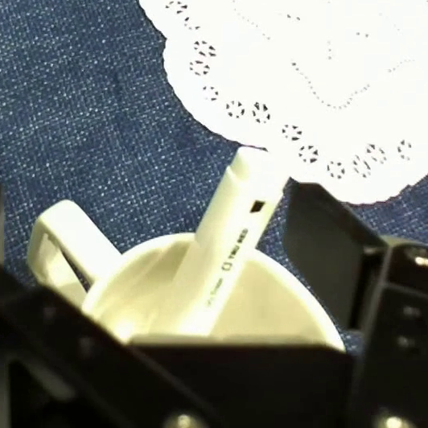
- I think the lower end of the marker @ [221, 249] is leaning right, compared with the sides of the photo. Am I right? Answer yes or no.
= No.
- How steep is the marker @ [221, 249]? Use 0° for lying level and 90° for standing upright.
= 51°.
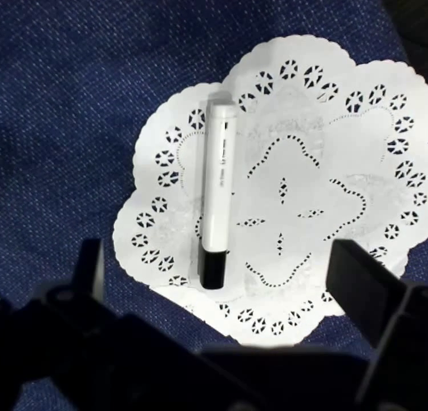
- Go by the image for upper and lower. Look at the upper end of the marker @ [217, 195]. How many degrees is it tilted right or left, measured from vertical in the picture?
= Right by 3°.
